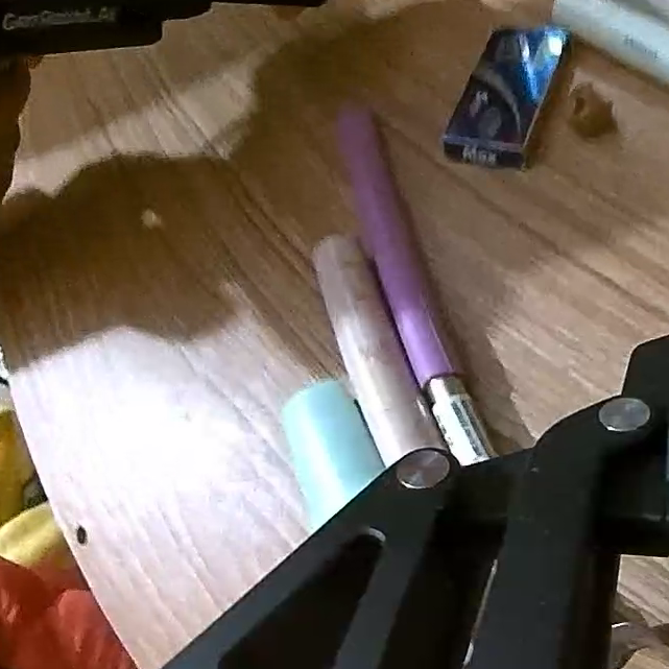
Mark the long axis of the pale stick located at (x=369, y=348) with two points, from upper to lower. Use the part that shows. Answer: (x=331, y=235) and (x=416, y=457)
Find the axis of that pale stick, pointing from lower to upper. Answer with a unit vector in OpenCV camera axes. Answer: [-0.26, -0.81, 0.53]
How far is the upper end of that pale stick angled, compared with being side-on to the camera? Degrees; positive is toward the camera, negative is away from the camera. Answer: -31
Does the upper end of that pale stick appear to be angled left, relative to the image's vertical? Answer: Yes.
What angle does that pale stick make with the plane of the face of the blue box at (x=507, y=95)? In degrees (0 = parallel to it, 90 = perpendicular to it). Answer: 1 deg.
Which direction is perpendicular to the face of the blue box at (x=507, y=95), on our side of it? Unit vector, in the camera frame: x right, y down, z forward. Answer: [-0.50, -0.34, -0.79]
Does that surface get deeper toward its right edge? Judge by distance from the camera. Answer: No.
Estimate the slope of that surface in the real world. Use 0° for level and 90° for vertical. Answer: 1 deg.
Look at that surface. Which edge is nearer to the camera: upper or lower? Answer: The lower edge.
